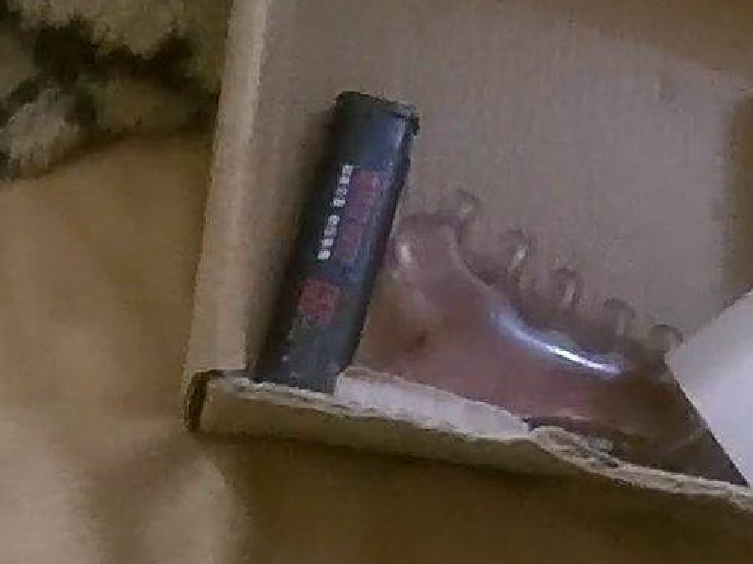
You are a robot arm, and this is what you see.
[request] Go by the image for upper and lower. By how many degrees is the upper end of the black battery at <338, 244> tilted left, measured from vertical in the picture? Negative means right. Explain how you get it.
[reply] Ends: upper <381, 98>; lower <295, 392>
Result: -16
